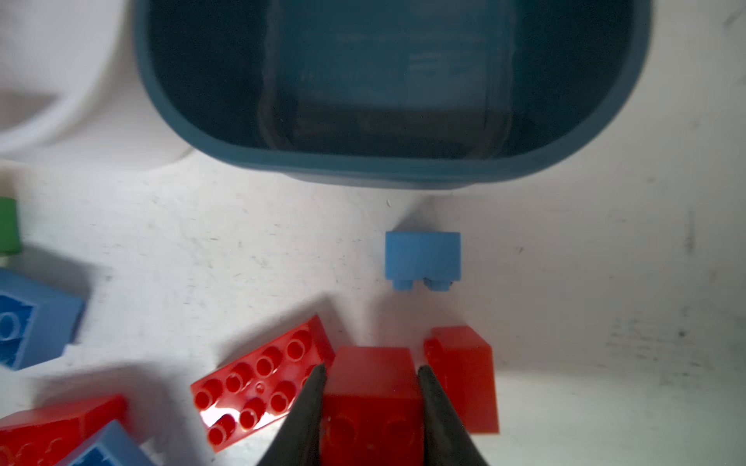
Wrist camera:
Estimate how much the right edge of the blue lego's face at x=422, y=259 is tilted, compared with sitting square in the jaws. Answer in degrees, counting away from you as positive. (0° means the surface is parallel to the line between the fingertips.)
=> -6
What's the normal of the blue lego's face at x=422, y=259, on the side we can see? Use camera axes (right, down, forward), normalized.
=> (-0.09, -0.05, -0.99)
